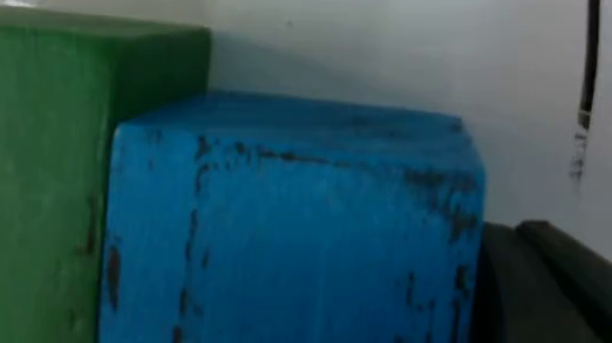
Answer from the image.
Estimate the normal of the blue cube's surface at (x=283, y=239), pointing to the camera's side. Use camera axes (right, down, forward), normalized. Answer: (-0.15, 0.16, -0.98)
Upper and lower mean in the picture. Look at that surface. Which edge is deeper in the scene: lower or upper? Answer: Lower.
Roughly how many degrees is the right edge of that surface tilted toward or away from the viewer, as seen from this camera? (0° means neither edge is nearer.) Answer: Toward by 11 degrees.
